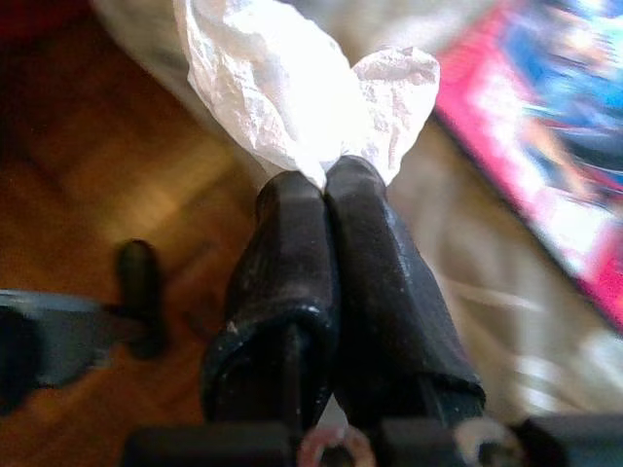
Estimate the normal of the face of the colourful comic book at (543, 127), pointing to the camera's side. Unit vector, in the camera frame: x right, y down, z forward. (0.06, 0.04, -1.00)
